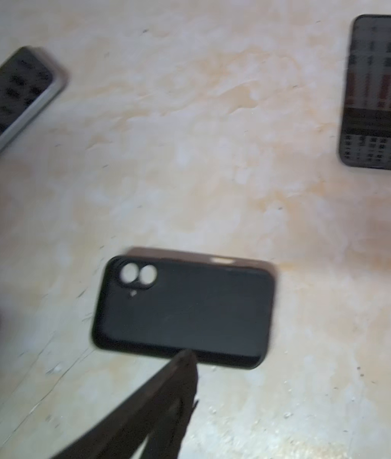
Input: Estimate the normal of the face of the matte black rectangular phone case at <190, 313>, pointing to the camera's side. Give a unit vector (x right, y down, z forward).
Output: (-0.49, -0.20, -0.85)
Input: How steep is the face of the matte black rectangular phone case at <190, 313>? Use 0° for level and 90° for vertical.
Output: 0°
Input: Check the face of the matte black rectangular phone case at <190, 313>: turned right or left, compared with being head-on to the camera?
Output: left
